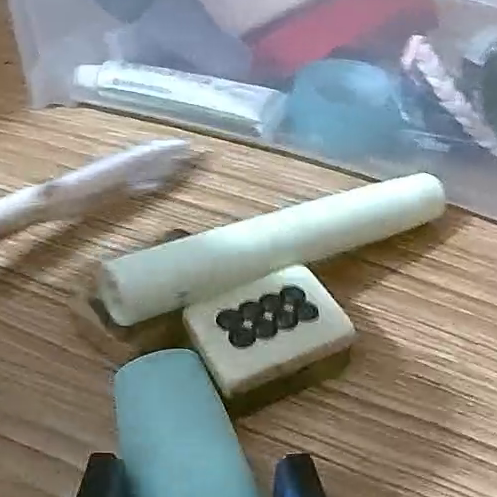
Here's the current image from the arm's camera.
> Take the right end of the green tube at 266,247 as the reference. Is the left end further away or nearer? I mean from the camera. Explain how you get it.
Ends: left 88,306; right 444,190
Axis, right to left (right, down, forward): x=-0.82, y=0.27, z=-0.51
Result: nearer
